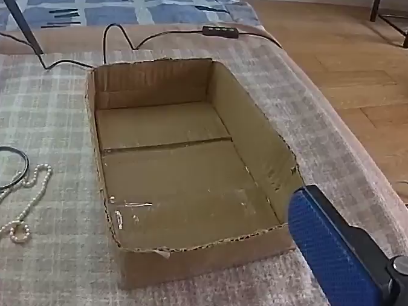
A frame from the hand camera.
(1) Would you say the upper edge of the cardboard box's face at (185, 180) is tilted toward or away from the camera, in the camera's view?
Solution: Away.
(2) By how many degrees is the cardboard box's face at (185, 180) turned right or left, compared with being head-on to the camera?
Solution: 7 degrees right.
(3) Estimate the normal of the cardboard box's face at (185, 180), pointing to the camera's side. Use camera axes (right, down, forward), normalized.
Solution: x=0.12, y=-0.74, z=-0.67
